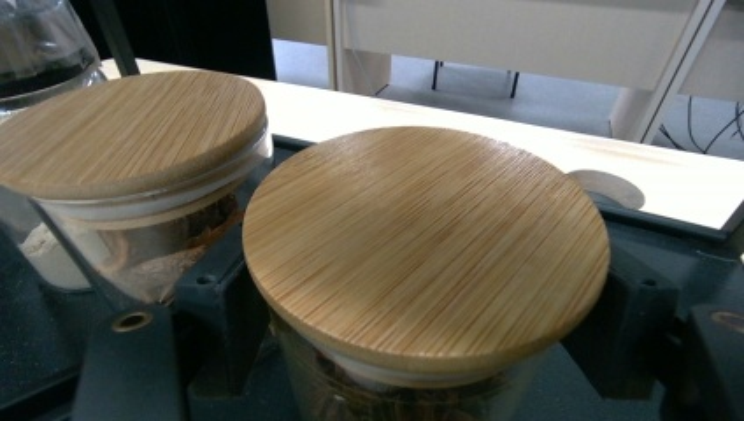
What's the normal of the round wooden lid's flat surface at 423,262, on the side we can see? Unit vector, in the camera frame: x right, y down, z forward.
(-0.01, -0.79, -0.61)
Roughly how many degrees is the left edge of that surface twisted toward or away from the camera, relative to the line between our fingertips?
1 deg away
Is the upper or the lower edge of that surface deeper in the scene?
upper
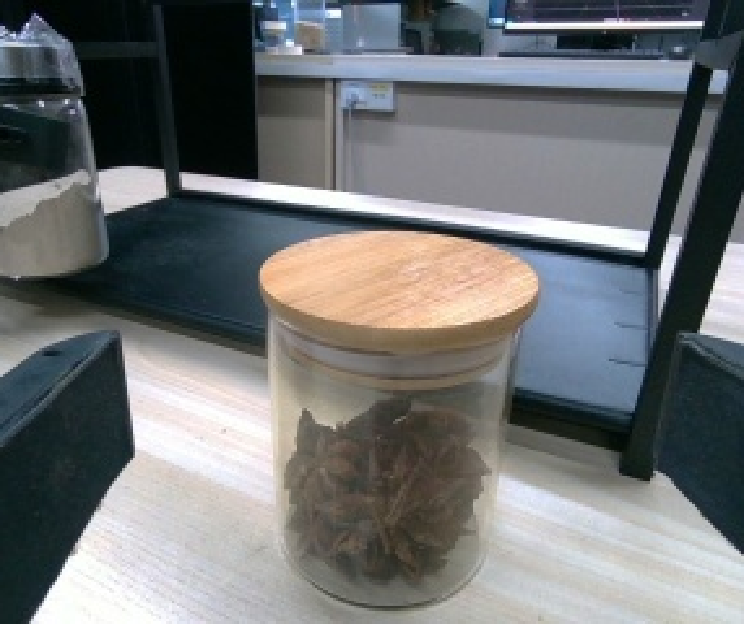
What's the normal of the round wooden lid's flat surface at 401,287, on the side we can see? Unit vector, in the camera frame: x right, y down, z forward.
(0.02, -0.91, -0.42)
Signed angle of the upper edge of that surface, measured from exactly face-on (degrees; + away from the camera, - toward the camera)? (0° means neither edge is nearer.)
67
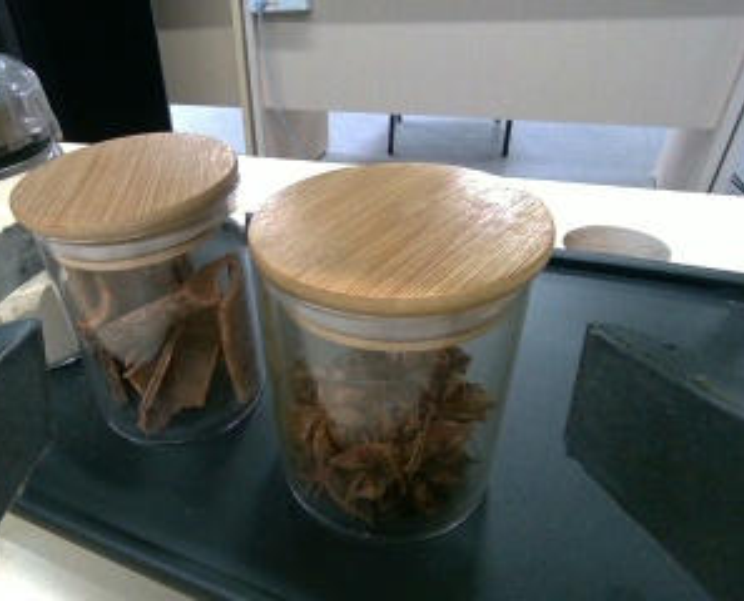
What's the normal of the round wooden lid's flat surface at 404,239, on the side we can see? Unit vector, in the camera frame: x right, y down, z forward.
(0.01, -0.82, -0.57)
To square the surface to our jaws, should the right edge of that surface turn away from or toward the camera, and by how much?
turn it 7 deg away from the camera
